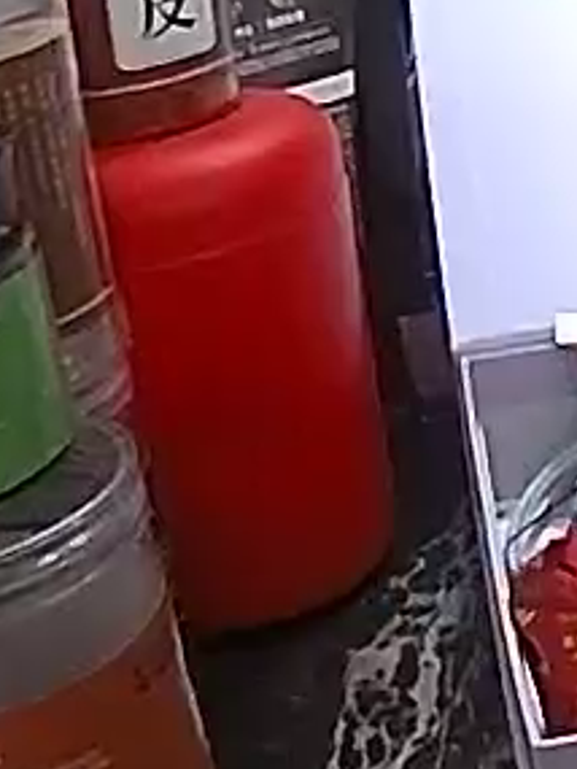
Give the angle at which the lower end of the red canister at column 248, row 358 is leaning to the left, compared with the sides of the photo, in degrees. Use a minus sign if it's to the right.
-7
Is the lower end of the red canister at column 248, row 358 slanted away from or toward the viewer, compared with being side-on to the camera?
Away from the viewer.
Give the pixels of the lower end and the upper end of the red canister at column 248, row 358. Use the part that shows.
column 286, row 621 and column 220, row 96
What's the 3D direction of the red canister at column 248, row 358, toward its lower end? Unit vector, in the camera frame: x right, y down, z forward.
[0.12, 0.94, 0.33]
